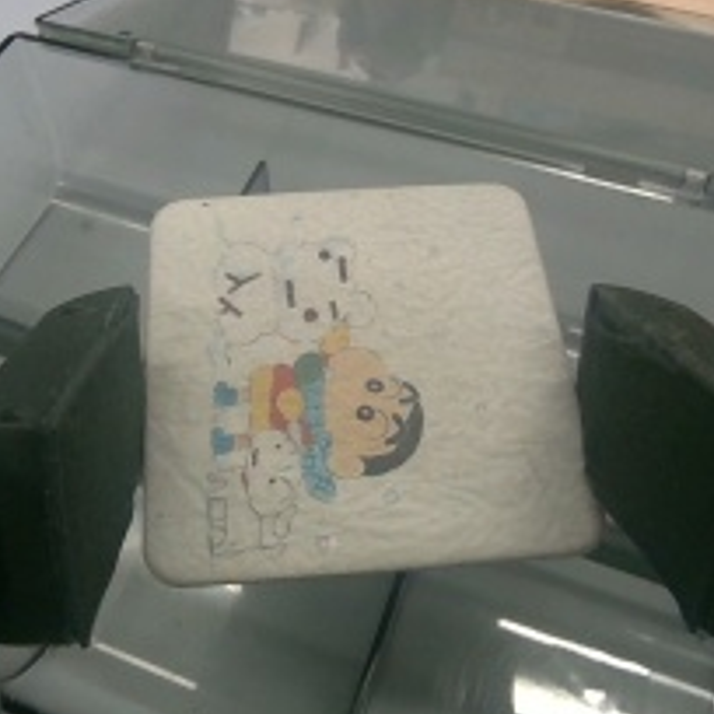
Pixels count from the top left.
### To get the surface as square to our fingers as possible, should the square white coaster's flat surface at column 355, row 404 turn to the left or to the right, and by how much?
0 degrees

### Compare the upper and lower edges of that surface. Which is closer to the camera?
the lower edge

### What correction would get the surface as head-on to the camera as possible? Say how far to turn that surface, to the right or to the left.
turn it 4 degrees to the left

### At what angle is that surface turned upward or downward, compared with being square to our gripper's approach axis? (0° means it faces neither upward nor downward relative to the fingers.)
43 degrees upward

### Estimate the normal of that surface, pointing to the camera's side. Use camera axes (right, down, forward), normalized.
x=0.07, y=-0.41, z=-0.91

